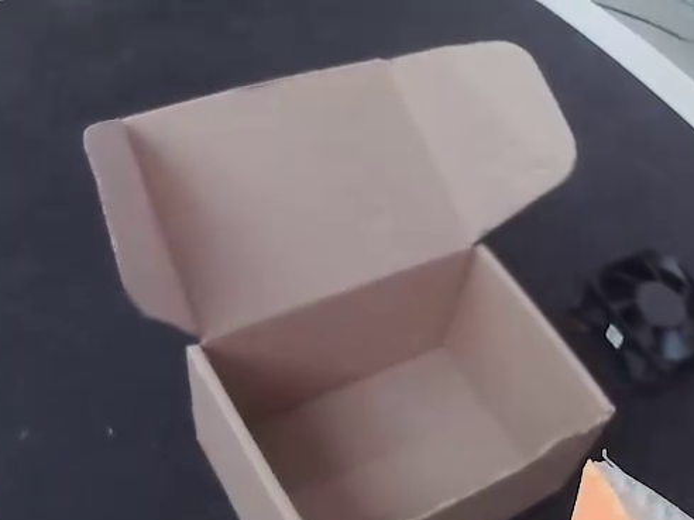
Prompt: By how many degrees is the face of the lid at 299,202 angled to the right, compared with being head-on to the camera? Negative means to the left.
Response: 13

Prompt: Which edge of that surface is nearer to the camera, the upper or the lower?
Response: Lower

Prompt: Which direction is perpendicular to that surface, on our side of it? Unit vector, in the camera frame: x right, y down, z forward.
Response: (0.27, -0.29, -0.92)

